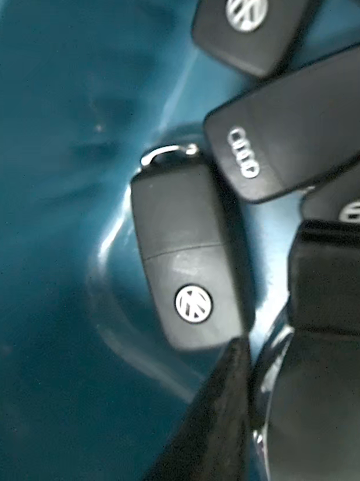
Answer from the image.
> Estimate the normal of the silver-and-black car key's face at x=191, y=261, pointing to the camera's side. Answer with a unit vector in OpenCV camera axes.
x=-0.38, y=0.33, z=-0.86
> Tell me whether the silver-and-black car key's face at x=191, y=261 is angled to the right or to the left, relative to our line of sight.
left
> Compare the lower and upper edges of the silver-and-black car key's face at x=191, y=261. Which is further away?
lower
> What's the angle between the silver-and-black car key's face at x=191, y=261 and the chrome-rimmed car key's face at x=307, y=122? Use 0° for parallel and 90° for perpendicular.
2 degrees
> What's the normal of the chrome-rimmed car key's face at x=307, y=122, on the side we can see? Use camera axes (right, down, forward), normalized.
x=-0.39, y=0.30, z=-0.87
